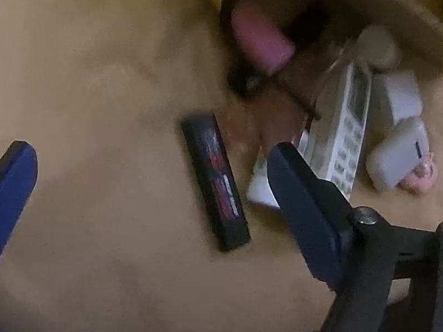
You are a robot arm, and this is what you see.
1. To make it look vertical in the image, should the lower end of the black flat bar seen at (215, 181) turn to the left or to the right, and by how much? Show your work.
Ends: lower (235, 250); upper (194, 113)
Result: turn it to the left by 17°
